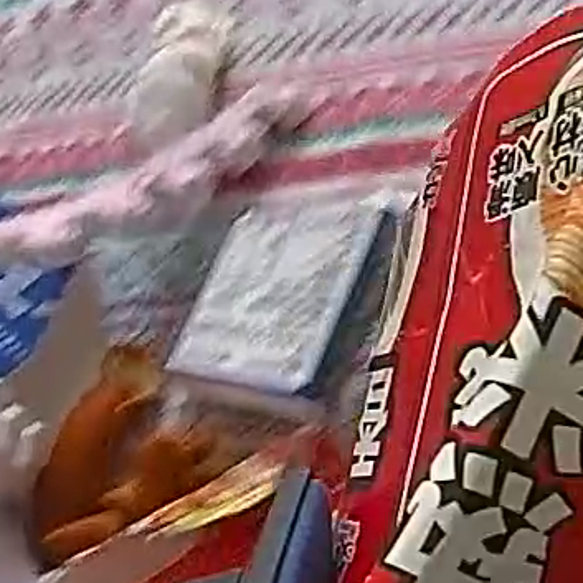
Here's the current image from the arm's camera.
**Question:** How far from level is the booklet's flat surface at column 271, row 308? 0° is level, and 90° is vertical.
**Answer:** 23 degrees

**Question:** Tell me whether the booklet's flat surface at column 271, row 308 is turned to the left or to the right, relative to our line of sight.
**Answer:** Left

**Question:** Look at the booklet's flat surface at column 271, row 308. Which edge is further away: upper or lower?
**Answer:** Upper

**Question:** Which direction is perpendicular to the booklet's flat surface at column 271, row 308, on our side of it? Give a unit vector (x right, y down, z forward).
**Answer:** (-0.75, -0.47, -0.47)

